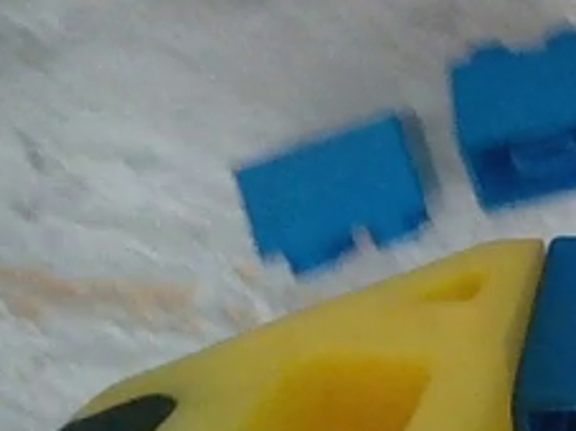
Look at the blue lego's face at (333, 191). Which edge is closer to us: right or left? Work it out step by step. Normal (right, down, forward): [-0.26, 0.09, -0.96]
Result: Right.
